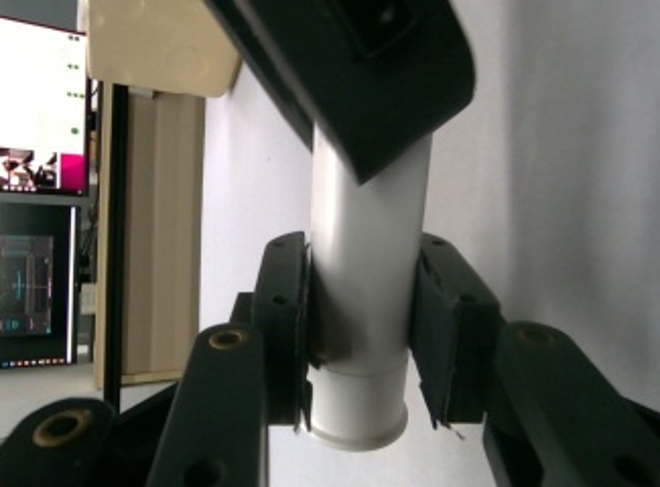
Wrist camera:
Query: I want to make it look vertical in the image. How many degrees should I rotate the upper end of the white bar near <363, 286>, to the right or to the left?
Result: turn it to the left by 5 degrees
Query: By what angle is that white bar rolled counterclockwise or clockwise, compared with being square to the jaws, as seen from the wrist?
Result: clockwise by 2 degrees
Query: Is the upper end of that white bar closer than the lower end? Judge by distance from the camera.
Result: yep
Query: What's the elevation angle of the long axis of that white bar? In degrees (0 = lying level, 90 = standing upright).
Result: 6 degrees
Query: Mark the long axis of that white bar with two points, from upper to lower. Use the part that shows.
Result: <376, 131> and <350, 449>
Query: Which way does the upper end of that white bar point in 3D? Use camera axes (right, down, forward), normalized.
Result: x=0.05, y=-0.95, z=-0.31
